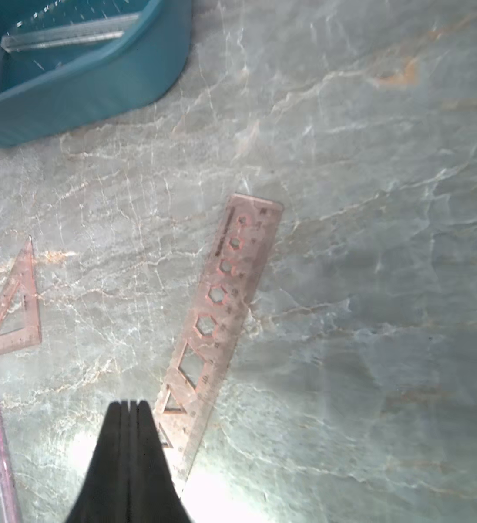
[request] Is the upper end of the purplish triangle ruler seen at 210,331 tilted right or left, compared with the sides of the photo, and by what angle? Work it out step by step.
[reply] Ends: upper 259,198; lower 157,477
Result: 20° right.
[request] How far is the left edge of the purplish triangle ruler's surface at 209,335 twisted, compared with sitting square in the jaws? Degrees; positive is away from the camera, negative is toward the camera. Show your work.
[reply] Normal (right, down, forward): [-0.11, -0.17, -0.98]
Line between the fingertips: [0.93, 0.00, 0.36]
Result: 27
